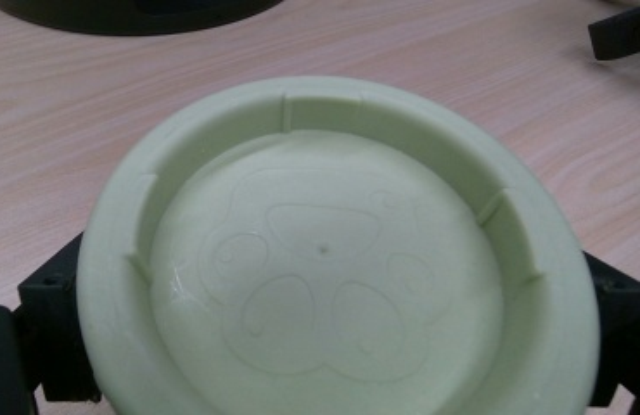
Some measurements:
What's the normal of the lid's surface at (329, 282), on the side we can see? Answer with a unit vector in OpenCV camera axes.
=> (0.13, -0.52, -0.84)
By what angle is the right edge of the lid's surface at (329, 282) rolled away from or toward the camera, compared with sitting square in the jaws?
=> Away from the camera by 1°.
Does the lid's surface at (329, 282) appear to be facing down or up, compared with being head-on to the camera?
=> Up.
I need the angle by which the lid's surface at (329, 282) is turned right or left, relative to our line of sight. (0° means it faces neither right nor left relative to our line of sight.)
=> Right by 9°.
